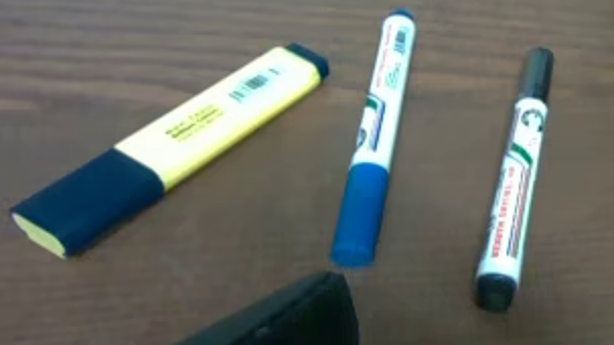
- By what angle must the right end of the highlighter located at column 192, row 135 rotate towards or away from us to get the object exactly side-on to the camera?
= Turn it 21 degrees towards us.
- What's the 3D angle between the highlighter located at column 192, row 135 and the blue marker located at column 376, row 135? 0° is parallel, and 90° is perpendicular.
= 32 degrees.
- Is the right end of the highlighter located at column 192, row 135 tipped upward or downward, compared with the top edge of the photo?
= Up.
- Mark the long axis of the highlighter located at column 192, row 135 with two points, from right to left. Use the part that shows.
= column 319, row 52 and column 33, row 239
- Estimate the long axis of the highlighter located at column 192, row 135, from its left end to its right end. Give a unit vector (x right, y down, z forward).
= [0.68, -0.61, 0.40]
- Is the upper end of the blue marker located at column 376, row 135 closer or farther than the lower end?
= Farther.
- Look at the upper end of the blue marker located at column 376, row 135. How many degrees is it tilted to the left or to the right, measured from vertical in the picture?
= 12 degrees right.
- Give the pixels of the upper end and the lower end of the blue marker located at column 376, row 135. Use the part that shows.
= column 403, row 10 and column 349, row 267
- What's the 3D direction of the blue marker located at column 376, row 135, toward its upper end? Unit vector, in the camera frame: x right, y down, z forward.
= [0.19, -0.80, 0.57]
